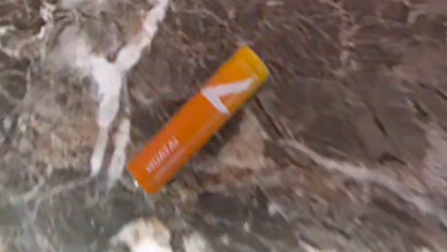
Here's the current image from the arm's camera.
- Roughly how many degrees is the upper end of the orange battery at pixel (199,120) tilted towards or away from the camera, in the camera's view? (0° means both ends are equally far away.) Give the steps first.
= Ends: upper (258,57); lower (139,184)
Axis, lower to upper (right, down, forward): [0.71, -0.70, 0.00]
Result: 1 deg towards
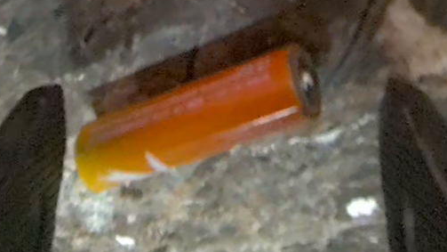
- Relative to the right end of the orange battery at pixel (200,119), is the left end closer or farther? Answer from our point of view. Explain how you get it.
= Ends: left (76,163); right (316,78)
Axis, right to left (right, down, forward): [-0.86, 0.24, 0.46]
Result: farther
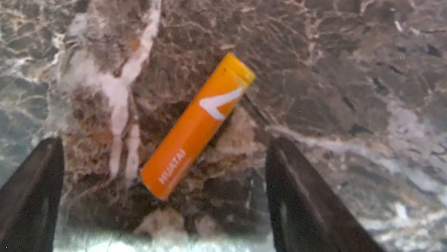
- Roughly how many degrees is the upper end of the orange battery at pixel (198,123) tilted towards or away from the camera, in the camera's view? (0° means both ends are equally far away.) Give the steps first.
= Ends: upper (242,63); lower (149,190)
Axis, lower to upper (right, down, forward): [0.64, -0.75, -0.18]
Result: 13 deg towards
